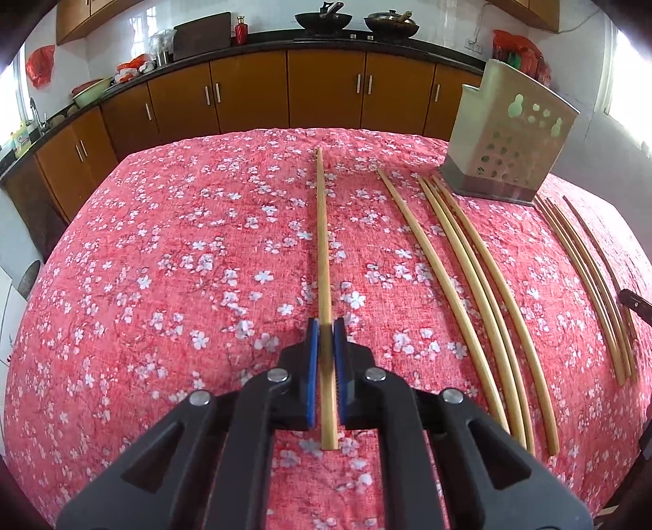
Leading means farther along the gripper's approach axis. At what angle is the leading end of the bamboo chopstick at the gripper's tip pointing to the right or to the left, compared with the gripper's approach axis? Left by 2 deg
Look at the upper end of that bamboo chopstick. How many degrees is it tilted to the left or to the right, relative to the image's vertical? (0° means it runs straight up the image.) Left by 2 deg
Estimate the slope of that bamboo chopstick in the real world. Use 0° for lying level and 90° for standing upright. 1 deg
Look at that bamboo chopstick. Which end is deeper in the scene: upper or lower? Upper
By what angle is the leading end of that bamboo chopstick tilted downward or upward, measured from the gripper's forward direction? Up by 36 deg
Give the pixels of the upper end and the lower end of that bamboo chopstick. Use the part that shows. (319, 147) and (329, 450)
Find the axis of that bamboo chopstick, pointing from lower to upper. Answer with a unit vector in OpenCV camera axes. (-0.03, -0.77, 0.63)
